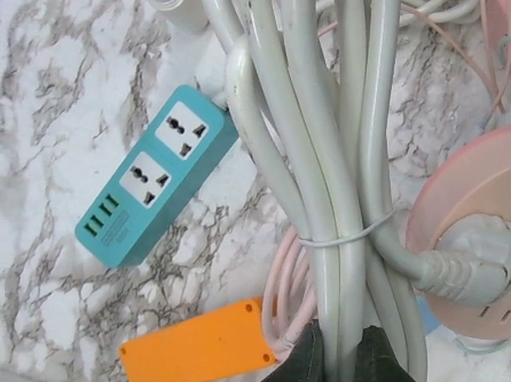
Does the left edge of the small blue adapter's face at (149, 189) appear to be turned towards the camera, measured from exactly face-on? No.
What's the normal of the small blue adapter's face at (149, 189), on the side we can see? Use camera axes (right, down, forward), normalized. [-0.35, -0.08, -0.93]
